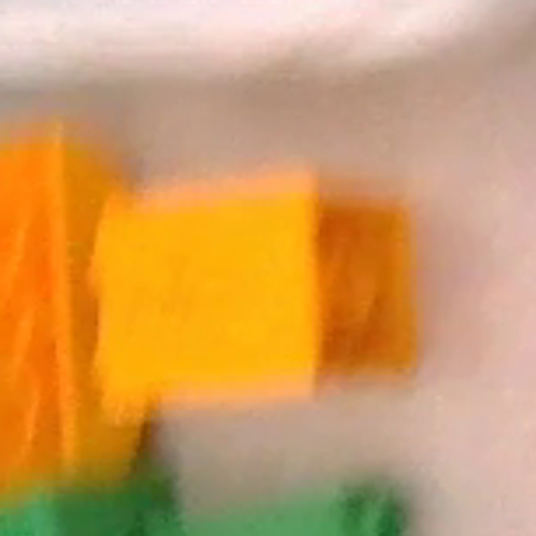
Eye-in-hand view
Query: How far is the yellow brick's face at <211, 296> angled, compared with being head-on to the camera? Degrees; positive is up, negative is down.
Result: 3
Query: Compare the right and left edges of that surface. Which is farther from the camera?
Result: Left
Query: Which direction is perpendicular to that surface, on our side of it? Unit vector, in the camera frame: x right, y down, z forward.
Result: [-0.56, -0.06, -0.83]
